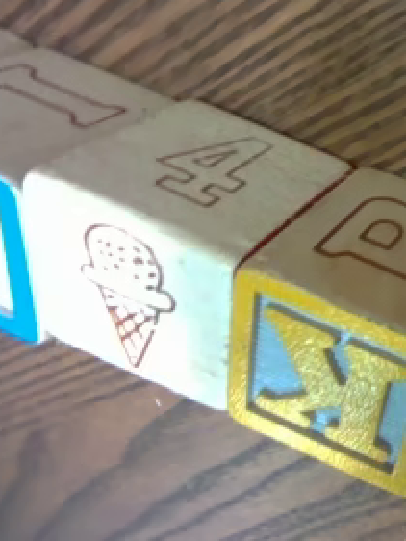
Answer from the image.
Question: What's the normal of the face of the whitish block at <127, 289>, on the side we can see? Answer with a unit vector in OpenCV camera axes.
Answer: x=-0.63, y=0.48, z=-0.61

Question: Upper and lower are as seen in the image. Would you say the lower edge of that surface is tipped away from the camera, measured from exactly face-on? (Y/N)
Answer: Y

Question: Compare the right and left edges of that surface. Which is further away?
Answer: the left edge

